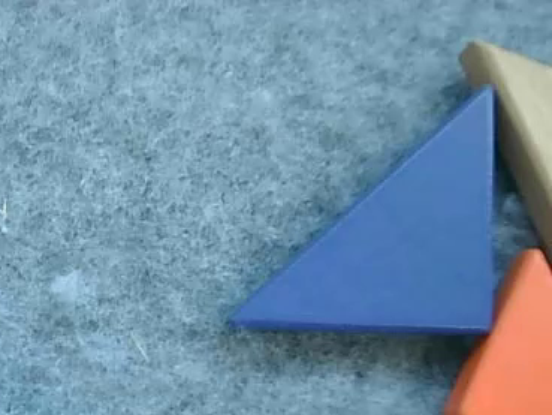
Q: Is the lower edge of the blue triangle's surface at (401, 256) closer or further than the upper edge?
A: closer
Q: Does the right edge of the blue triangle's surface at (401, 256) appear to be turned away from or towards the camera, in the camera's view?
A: away from the camera
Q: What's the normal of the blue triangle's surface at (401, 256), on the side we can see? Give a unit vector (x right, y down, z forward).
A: (0.12, -0.29, -0.95)
